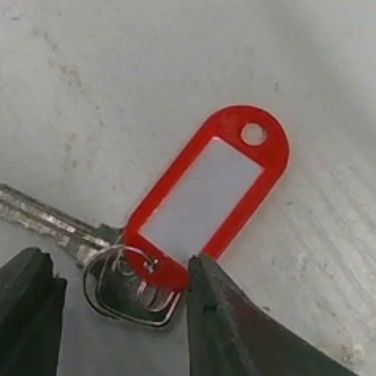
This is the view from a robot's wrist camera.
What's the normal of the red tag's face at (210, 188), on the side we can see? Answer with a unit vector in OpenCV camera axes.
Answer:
x=-0.02, y=-0.17, z=-0.99
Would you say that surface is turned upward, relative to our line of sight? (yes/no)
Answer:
Yes
